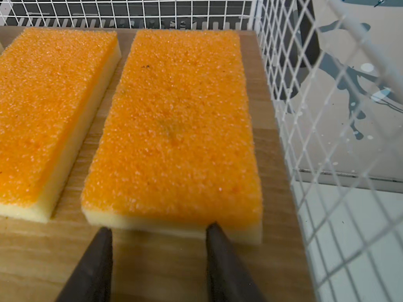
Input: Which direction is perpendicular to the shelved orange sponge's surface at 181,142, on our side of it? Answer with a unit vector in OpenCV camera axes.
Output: x=0.08, y=-0.56, z=-0.82
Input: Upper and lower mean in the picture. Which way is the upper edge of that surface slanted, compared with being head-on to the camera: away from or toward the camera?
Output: away
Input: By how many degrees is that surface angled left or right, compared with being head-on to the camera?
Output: right by 2°
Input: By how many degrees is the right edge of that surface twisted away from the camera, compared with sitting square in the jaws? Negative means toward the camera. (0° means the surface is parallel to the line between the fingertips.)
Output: -2
